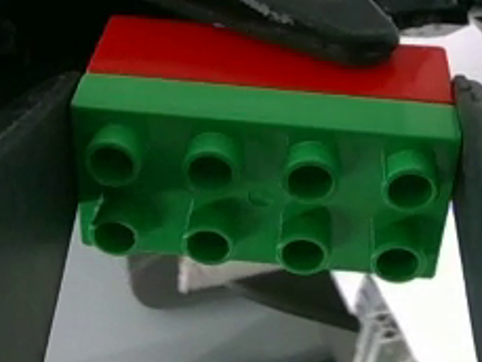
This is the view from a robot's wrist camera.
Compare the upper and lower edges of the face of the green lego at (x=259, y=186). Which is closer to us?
the upper edge
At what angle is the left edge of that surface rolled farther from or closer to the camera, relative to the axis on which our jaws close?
farther from the camera by 1 deg
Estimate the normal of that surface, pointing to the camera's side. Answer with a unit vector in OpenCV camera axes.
x=-0.09, y=0.59, z=-0.81
